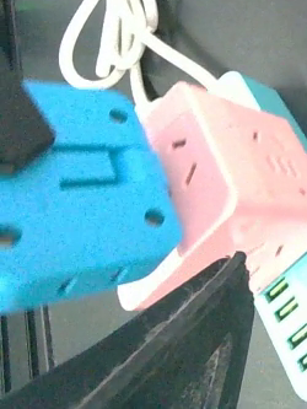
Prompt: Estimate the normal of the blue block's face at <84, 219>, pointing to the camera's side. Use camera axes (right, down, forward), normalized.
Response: [0.36, -0.48, -0.80]

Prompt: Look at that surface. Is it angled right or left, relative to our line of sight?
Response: Right

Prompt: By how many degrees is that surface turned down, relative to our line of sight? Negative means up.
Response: -29

